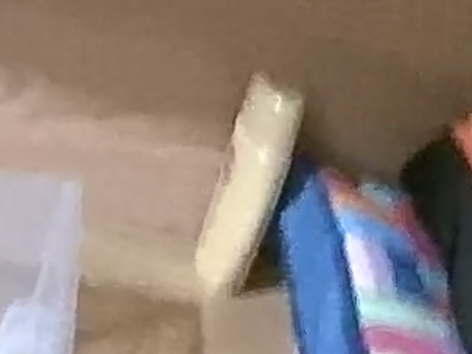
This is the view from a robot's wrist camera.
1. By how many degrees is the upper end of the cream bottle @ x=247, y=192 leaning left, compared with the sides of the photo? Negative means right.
-18
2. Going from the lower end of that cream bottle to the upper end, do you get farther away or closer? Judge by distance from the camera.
Closer
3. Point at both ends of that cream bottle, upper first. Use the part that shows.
x=281, y=82 and x=209, y=302
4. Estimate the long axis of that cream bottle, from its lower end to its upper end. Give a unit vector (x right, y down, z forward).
[0.30, -0.84, -0.44]
